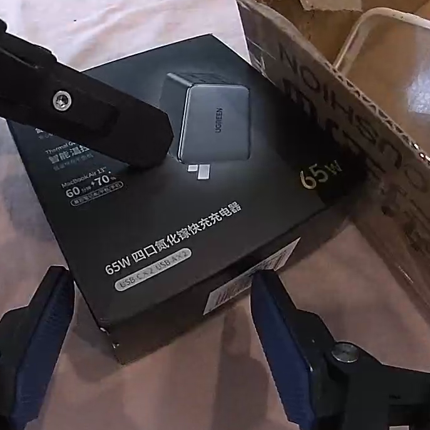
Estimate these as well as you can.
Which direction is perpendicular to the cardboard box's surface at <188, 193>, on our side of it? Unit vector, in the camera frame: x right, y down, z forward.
x=0.13, y=-0.50, z=-0.86
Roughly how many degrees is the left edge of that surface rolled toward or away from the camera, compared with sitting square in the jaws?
0°
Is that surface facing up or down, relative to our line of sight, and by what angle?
up by 33°
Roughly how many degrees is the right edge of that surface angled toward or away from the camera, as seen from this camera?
away from the camera by 5°
